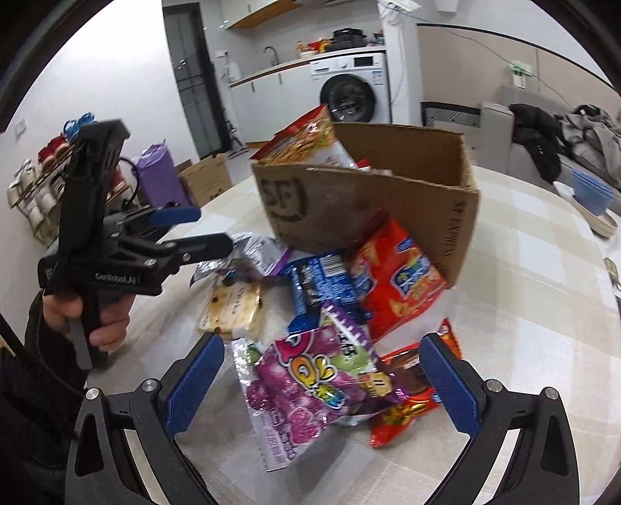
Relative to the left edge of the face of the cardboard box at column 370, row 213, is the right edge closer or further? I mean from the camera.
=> Closer.
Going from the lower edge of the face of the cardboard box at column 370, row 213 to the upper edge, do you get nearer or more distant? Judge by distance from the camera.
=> Nearer.
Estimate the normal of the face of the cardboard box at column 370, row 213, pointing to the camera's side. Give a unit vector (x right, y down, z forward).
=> [-0.49, 0.67, -0.56]
